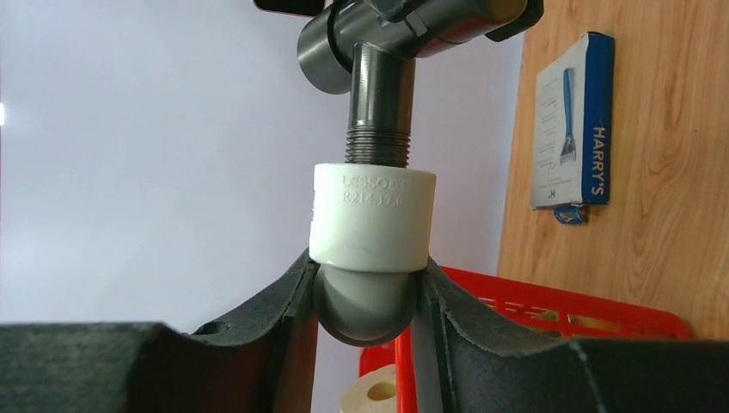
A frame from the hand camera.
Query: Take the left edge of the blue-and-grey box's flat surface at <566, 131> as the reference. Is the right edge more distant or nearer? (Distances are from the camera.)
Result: nearer
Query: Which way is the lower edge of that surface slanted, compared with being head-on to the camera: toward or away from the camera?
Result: toward
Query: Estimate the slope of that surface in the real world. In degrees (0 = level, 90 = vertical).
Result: 0°
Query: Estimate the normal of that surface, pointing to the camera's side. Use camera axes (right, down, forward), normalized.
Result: [-1.00, -0.08, -0.04]
